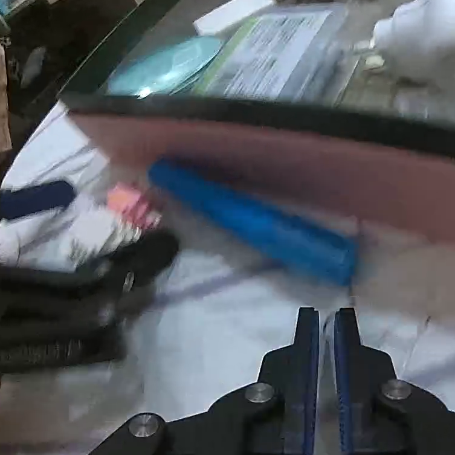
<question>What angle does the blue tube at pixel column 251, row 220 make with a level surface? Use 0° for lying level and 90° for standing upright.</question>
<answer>2 degrees</answer>
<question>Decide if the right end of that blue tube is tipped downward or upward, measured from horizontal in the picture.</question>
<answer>downward</answer>
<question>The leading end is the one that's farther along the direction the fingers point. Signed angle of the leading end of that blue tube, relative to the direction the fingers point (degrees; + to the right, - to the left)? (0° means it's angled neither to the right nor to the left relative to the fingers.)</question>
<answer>-60</answer>
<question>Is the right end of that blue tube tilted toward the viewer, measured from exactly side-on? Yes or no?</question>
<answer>yes</answer>
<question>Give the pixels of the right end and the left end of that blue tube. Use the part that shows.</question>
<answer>column 354, row 273 and column 150, row 166</answer>
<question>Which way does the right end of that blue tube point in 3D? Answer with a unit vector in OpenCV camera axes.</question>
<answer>x=0.71, y=0.40, z=-0.58</answer>
